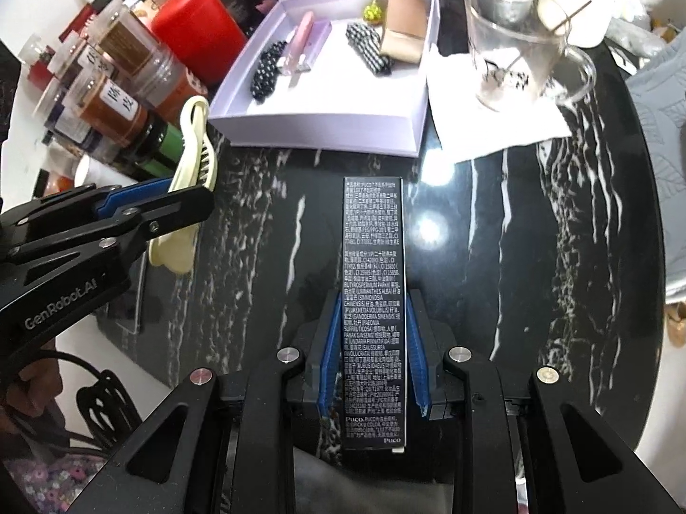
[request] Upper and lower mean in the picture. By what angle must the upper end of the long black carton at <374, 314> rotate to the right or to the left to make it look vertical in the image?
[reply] 0 degrees
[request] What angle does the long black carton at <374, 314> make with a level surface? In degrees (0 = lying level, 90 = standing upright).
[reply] 1 degree
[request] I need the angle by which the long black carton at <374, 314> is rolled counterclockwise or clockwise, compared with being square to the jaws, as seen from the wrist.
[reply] CCW by 1 degree
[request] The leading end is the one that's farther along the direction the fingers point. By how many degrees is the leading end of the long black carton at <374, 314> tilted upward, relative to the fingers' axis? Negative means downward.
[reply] 57
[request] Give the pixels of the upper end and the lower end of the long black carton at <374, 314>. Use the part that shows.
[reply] <373, 176> and <375, 450>
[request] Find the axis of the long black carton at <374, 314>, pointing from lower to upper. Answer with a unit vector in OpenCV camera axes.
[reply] [0.02, -0.98, 0.19]
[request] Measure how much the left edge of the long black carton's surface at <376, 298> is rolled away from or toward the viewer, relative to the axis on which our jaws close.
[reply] 0 degrees
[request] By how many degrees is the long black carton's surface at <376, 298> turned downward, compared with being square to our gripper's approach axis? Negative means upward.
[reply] -32
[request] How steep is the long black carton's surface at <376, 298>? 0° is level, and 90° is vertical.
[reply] 12 degrees
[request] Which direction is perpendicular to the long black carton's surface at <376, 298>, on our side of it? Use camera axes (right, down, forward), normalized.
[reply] [-0.10, -0.18, -0.98]
